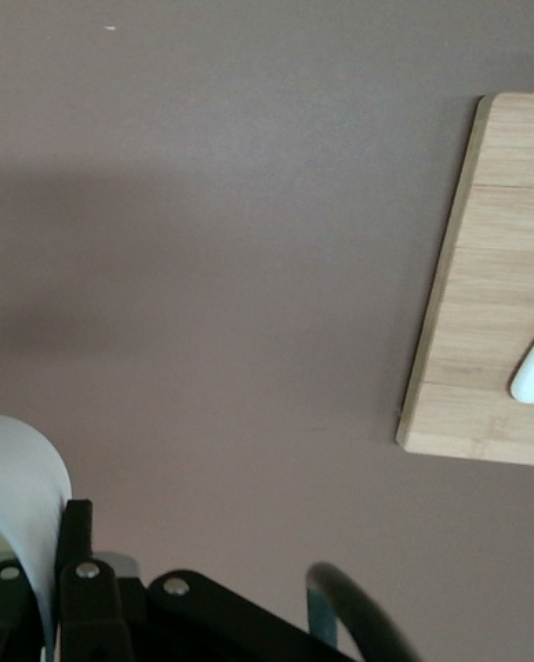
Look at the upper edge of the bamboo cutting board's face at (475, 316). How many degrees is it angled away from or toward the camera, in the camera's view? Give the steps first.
Normal (right, down, forward): [0.19, 0.27, -0.94]
Result: 16 degrees toward the camera
